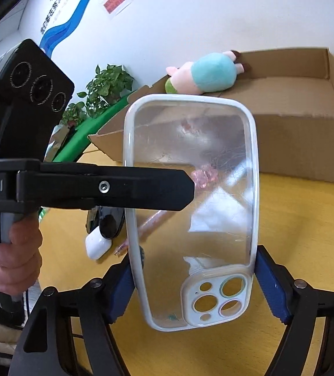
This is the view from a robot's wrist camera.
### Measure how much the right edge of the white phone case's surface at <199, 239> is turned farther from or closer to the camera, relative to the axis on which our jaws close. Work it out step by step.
Normal (right, down, forward): (0.04, -0.02, -1.00)
Line between the fingertips: (0.99, 0.00, -0.16)
Result: Farther from the camera by 12°.

